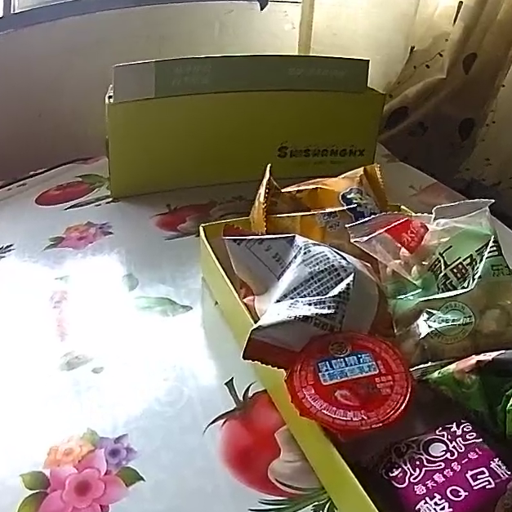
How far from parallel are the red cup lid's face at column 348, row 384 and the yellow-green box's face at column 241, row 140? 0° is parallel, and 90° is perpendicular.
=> 80 degrees
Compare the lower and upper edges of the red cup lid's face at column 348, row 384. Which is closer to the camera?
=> lower
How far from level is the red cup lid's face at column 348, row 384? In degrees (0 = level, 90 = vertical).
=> 13 degrees
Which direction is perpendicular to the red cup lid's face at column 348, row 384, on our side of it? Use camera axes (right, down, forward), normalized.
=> x=-0.04, y=-0.76, z=-0.65
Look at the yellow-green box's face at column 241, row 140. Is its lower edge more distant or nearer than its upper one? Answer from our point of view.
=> more distant
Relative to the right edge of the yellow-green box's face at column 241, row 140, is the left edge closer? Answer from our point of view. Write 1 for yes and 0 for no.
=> 1
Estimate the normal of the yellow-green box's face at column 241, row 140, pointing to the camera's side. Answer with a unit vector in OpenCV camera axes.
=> x=0.25, y=0.47, z=-0.85
